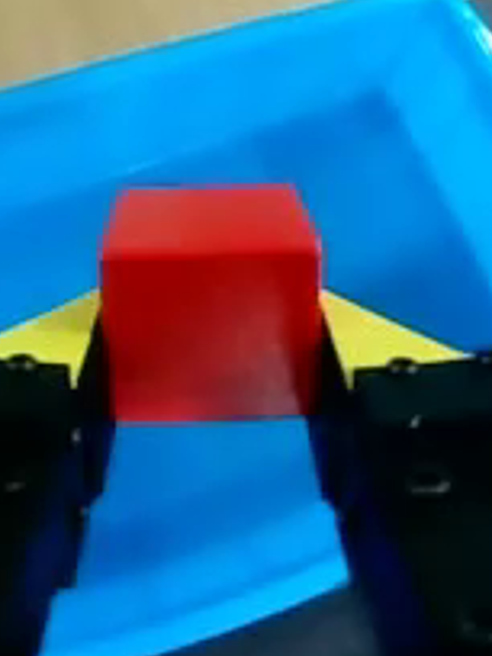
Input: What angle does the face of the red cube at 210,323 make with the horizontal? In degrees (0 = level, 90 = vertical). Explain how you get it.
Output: Normal (right, down, forward): (0.07, 0.52, -0.85)
Up: (0.17, -0.18, -0.97)
Result: 42°
